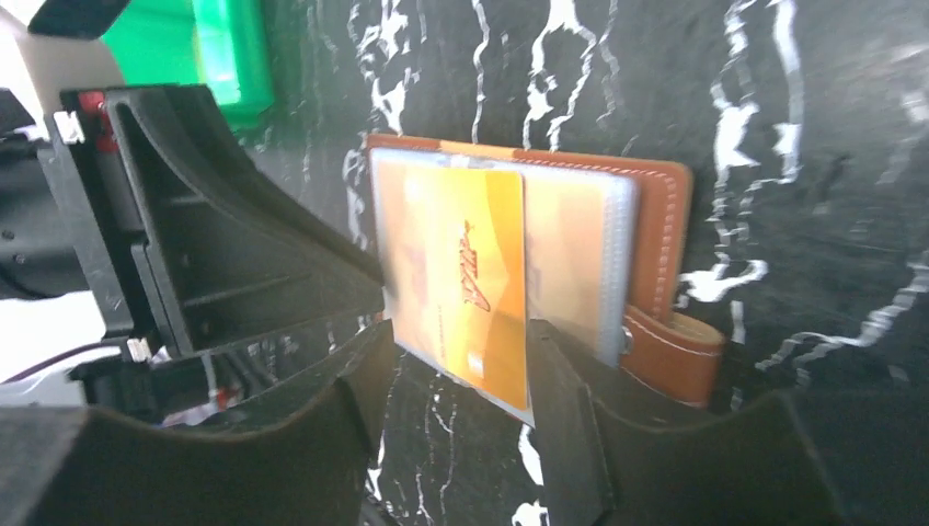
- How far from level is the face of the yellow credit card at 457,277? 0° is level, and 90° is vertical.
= 3 degrees
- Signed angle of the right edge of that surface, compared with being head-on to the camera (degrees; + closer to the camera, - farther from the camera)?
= 51
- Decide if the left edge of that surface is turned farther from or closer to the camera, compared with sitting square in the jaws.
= farther
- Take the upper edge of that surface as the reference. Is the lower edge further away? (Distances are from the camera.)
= yes
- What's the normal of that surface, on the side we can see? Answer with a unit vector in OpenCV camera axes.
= (-0.75, 0.19, -0.63)
